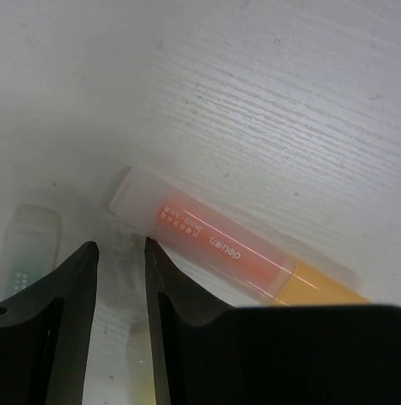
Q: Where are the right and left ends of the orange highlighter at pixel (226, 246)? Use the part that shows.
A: (357, 320) and (120, 187)
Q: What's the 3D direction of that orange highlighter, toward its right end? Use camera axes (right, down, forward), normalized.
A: x=0.87, y=0.49, z=0.03
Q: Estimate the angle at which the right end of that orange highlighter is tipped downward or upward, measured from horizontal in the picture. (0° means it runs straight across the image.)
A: Downward by 29 degrees.
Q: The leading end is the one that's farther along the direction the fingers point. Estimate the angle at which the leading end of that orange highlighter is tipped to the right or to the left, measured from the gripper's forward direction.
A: To the left by 61 degrees.
